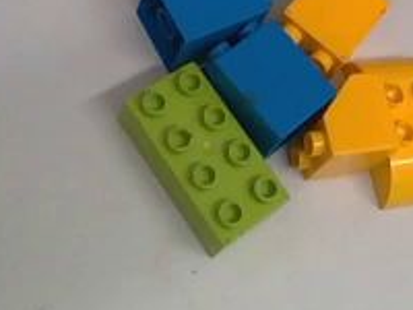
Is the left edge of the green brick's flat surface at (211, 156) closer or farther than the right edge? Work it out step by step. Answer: Normal (right, down, forward): (0.17, -0.25, -0.95)
Result: closer
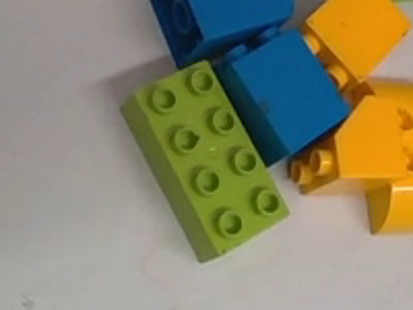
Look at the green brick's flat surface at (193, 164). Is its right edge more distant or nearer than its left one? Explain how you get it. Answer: Normal (right, down, forward): (0.29, -0.20, -0.94)
Result: more distant
